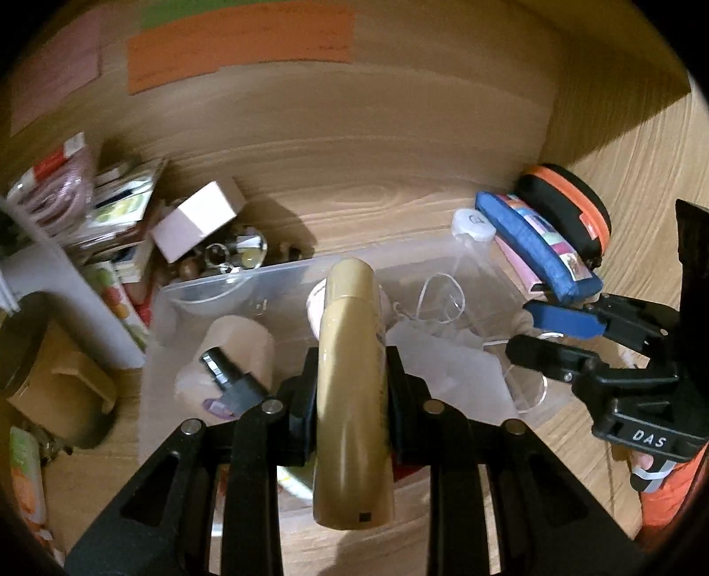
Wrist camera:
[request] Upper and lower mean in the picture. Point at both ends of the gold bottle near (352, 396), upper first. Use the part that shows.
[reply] (351, 259) and (355, 530)
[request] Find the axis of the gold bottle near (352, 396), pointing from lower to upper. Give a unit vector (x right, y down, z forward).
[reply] (-0.02, -0.76, 0.65)
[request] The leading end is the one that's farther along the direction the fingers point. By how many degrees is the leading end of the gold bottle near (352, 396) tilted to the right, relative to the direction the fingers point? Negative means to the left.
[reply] -1
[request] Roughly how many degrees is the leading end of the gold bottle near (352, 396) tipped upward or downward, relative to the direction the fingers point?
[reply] 34 deg upward
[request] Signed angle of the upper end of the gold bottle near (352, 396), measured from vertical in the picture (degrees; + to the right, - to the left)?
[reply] -1
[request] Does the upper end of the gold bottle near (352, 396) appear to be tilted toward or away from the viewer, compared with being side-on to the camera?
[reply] Away from the viewer
